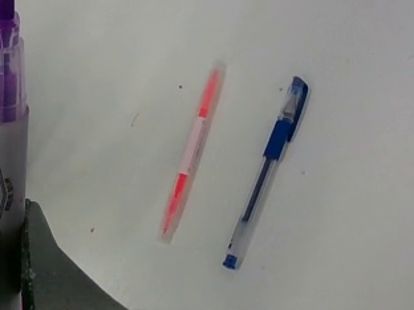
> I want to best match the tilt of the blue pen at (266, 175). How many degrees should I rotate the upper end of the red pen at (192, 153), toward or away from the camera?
turn it toward the camera by 3 degrees
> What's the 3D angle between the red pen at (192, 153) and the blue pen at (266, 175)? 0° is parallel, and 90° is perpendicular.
6 degrees
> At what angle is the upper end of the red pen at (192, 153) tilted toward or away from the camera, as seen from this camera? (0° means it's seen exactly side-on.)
away by 22 degrees
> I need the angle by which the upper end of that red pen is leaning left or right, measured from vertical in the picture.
right by 17 degrees
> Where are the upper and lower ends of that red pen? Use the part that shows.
(220, 64) and (164, 241)
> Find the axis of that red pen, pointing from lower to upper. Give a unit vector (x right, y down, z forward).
x=0.26, y=-0.89, z=0.37
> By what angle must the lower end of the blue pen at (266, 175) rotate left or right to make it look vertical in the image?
turn it right by 22 degrees
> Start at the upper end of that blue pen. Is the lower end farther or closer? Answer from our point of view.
closer
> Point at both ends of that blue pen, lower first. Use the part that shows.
(229, 268) and (304, 79)
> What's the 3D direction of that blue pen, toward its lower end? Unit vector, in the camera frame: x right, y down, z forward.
x=-0.36, y=0.87, z=-0.33
